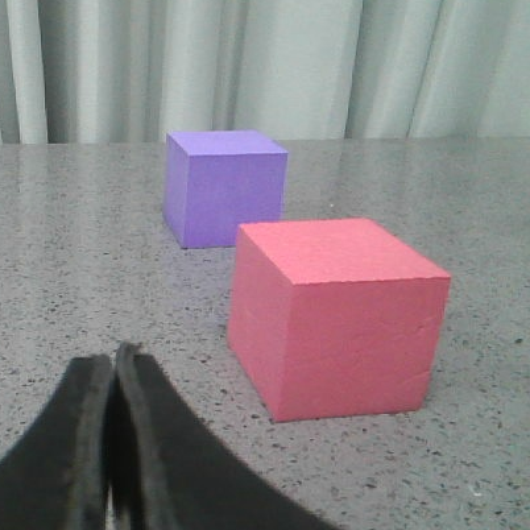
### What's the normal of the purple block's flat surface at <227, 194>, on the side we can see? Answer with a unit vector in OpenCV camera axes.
x=0.31, y=0.42, z=-0.85

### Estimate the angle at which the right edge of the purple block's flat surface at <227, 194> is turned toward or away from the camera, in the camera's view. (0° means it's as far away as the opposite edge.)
away from the camera by 17 degrees

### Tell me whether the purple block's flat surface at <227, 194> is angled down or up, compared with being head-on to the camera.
down

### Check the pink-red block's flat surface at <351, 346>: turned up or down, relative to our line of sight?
down

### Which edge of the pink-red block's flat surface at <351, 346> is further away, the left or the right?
the right edge

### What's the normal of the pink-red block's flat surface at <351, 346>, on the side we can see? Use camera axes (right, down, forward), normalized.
x=0.32, y=0.41, z=-0.85

